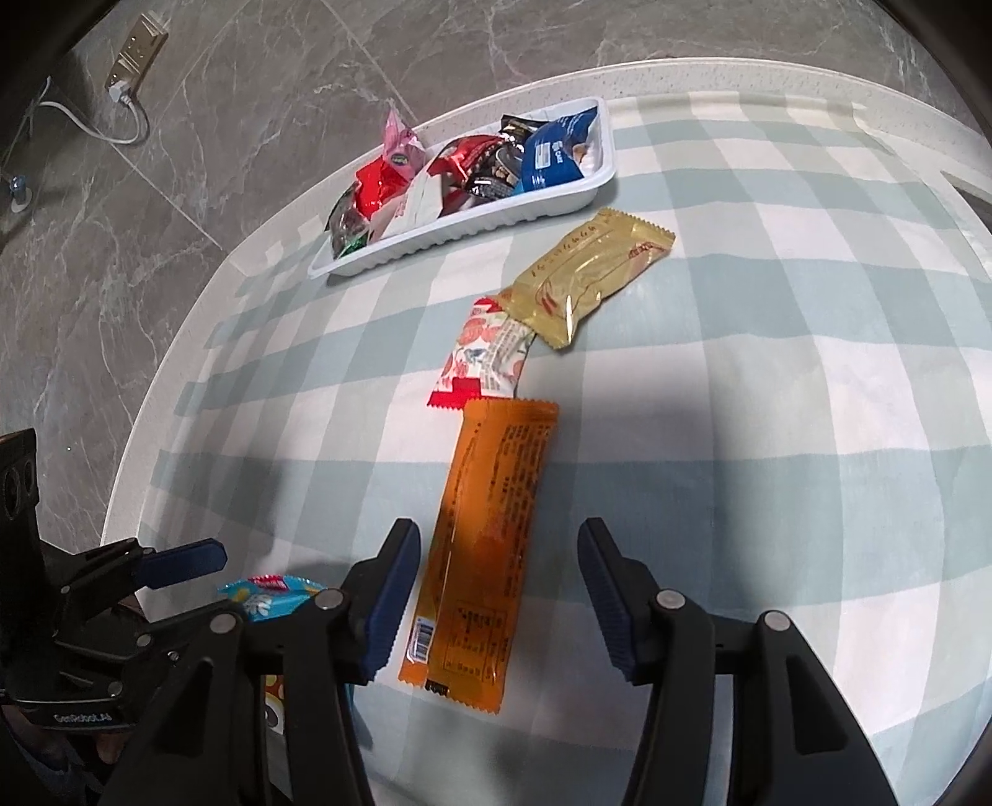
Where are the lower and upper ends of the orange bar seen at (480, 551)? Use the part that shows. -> (450, 706) and (510, 393)
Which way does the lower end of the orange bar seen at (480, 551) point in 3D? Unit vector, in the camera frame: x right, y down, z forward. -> (-0.18, 0.91, -0.36)
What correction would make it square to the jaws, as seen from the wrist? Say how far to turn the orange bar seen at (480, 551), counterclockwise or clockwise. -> Turn it 12 deg counterclockwise
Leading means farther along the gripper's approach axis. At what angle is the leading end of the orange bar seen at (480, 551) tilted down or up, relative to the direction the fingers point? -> 57 deg up
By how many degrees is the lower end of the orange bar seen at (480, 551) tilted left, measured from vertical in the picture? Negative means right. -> 11
